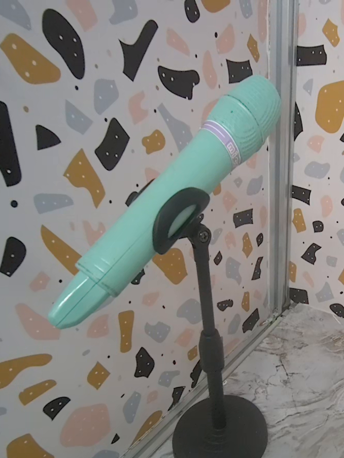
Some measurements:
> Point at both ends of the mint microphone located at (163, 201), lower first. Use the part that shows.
(52, 324) and (271, 83)
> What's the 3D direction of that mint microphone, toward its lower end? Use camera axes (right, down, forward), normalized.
x=-0.67, y=0.72, z=-0.18
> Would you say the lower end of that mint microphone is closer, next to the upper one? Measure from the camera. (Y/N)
Y
